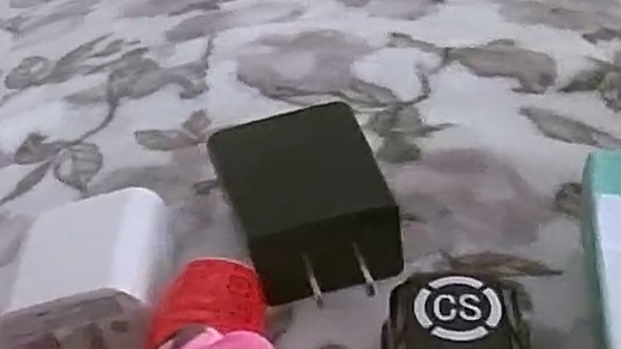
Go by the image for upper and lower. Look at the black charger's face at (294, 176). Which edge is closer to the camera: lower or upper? Lower
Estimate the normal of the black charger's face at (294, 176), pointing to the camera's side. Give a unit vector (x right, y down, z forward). (-0.12, -0.76, -0.63)
